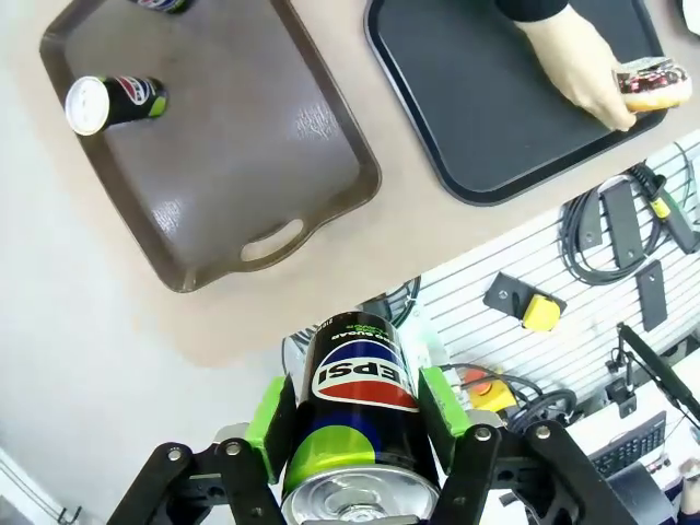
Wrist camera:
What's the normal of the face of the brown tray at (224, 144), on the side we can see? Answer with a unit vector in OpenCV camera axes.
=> x=-0.02, y=0.39, z=-0.92
